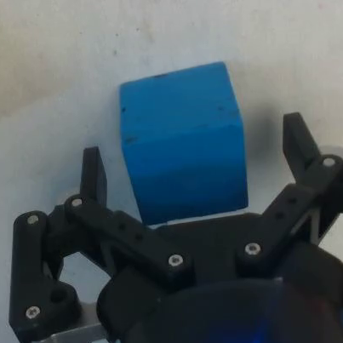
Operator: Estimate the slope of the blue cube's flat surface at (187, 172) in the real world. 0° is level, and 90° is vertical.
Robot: 1 degree
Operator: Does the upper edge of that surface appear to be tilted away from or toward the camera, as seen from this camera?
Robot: toward
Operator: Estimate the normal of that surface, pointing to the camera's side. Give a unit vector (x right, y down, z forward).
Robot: (0.08, 0.60, -0.79)
